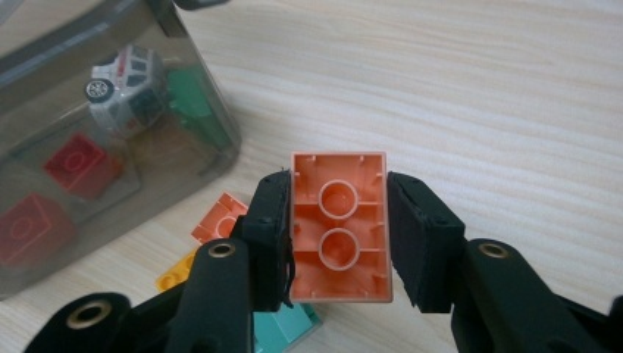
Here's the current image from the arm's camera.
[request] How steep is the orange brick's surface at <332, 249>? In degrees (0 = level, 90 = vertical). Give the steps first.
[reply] Normal (right, down, forward): x=-0.01, y=-0.21, z=-0.98
Up: x=-0.16, y=-0.39, z=-0.91
Result: 14°
